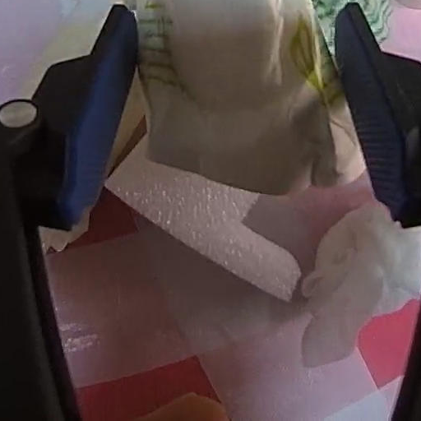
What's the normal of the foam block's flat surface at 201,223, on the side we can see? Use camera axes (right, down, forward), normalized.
[0.14, 0.34, -0.93]
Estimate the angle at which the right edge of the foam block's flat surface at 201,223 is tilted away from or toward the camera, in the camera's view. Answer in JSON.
{"direction": "away", "degrees": 8}
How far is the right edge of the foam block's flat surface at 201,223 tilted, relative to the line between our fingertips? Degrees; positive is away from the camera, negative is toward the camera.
10
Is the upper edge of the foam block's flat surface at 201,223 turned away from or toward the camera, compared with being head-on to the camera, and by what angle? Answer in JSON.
{"direction": "toward", "degrees": 22}
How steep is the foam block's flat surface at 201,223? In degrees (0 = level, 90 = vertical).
18°.
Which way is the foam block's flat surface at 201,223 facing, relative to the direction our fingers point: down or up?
Up.
